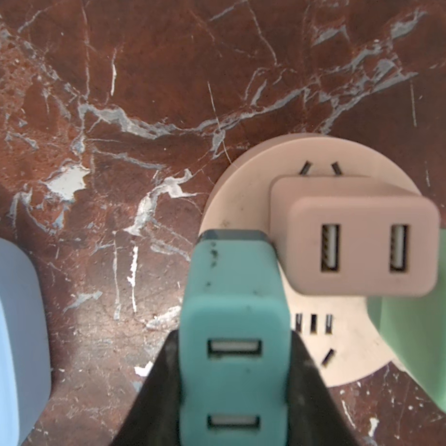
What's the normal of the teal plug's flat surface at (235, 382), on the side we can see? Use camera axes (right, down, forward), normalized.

(-0.05, 0.32, -0.95)

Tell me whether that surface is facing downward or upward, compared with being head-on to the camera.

Down.

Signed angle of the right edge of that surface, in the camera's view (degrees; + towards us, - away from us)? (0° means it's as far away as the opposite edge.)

1

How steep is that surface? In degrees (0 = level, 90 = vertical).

2°.

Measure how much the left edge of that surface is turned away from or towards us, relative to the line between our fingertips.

2° away.

